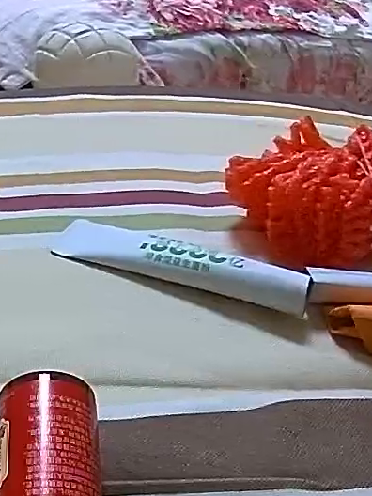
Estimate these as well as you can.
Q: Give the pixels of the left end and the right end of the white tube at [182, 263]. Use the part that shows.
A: [53, 234] and [309, 298]
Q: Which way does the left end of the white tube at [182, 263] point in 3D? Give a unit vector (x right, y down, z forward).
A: [-0.91, -0.20, 0.35]
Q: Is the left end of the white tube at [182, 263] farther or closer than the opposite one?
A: farther
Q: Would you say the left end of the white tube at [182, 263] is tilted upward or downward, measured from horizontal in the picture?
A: up
